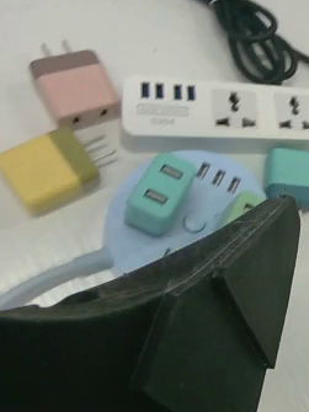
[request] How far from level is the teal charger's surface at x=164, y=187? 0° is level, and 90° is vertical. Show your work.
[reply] Normal (right, down, forward): (0.05, -0.28, -0.96)
Up: (0.07, -0.28, -0.96)
Result: 1 deg
